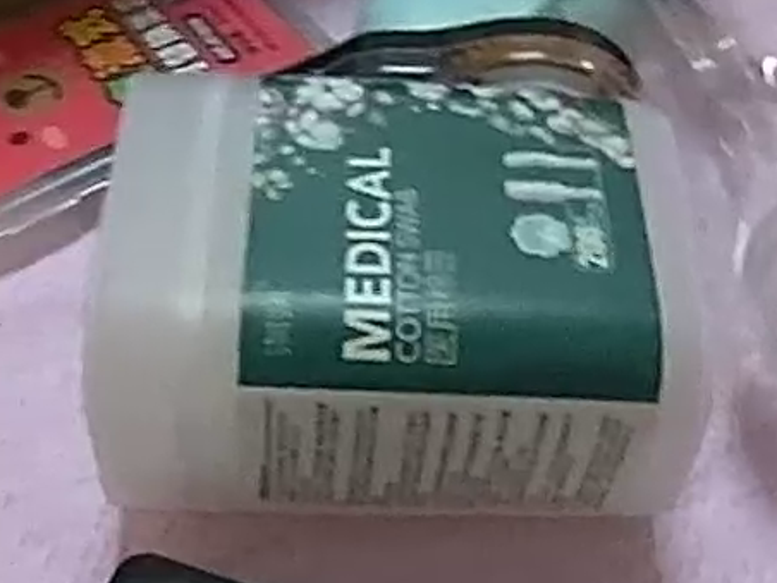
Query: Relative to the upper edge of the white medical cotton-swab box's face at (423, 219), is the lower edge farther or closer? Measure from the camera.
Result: closer
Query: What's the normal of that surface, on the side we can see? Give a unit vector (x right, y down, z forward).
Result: (0.06, -0.63, -0.78)
